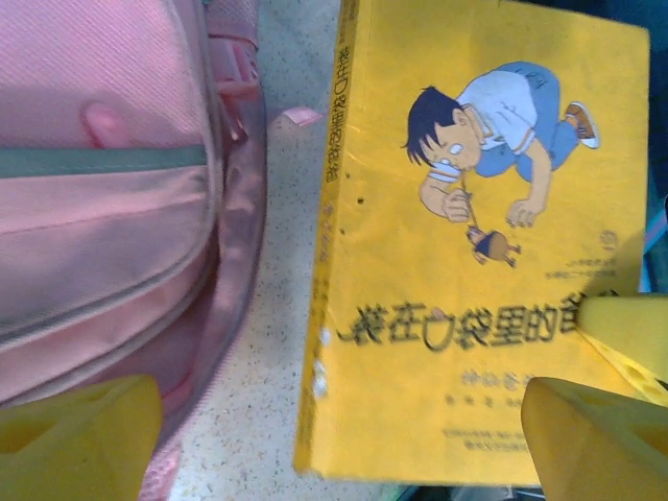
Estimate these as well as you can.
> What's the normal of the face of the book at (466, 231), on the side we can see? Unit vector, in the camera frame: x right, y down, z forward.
(0.19, -0.09, -0.98)
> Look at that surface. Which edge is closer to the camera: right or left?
left
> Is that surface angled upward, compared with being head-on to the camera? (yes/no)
yes
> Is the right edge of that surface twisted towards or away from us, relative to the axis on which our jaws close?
away
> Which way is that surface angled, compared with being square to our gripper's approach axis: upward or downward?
up
